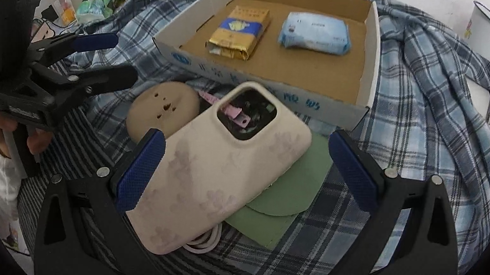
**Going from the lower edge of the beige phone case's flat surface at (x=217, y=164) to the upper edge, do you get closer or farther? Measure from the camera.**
Farther

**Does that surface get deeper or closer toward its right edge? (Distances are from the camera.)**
Closer

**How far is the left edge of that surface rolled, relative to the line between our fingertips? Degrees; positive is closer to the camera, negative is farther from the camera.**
-7

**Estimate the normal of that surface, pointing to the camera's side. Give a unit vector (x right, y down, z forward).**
x=-0.11, y=-0.34, z=-0.93

